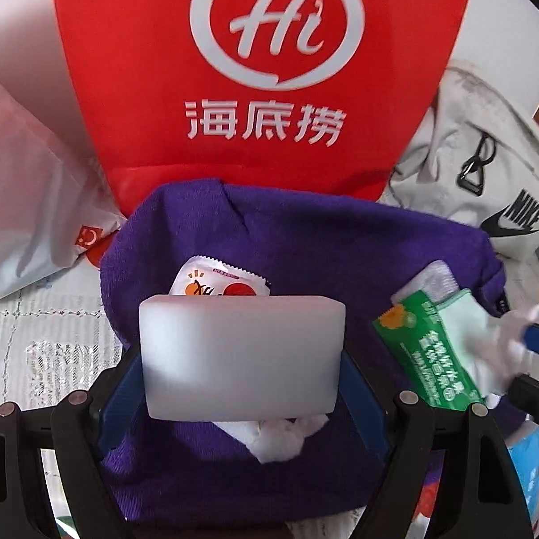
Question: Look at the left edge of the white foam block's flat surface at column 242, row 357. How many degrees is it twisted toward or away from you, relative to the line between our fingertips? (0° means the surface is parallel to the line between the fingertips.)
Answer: 4° toward

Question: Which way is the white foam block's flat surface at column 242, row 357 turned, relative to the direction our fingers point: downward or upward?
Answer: up

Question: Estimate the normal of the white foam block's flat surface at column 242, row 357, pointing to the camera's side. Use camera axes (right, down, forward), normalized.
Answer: x=0.18, y=0.00, z=-0.98

